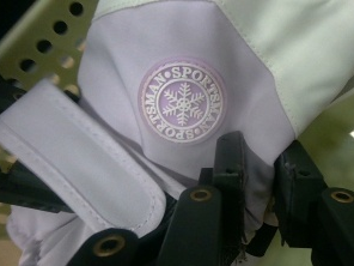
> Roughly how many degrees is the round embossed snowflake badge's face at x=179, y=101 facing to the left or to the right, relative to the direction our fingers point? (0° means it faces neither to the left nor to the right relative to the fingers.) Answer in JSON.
{"direction": "right", "degrees": 4}
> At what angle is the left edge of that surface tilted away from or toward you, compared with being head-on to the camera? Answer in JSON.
{"direction": "away", "degrees": 7}
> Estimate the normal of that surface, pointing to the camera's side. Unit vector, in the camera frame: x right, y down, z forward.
[-0.13, 0.15, -0.98]
